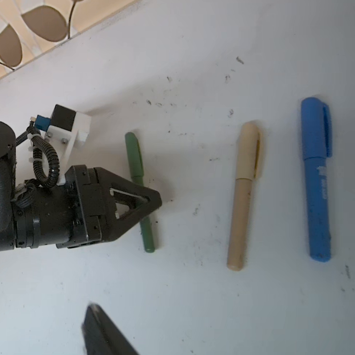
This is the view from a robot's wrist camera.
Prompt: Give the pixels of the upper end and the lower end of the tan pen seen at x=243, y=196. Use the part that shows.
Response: x=251, y=122 and x=234, y=270

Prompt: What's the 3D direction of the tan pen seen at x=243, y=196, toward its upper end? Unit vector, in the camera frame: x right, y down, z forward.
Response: (0.15, -0.90, 0.40)

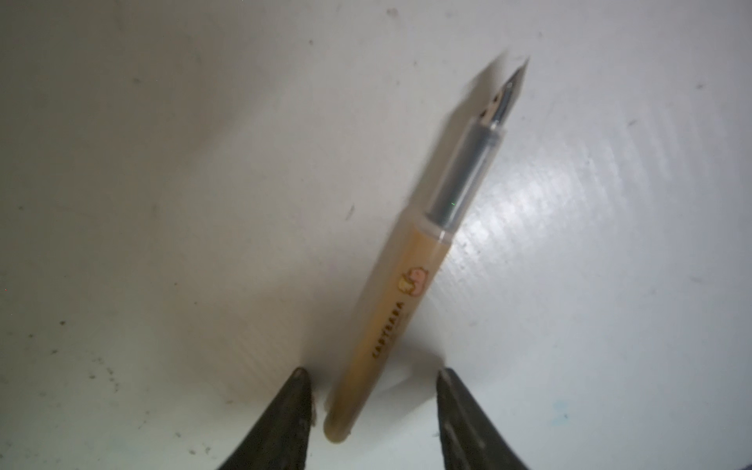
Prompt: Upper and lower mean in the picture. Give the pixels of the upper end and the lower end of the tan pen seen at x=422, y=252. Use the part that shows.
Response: x=521, y=60 and x=327, y=437

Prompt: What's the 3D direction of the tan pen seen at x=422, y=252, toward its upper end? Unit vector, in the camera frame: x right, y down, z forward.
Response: (0.43, -0.87, -0.23)

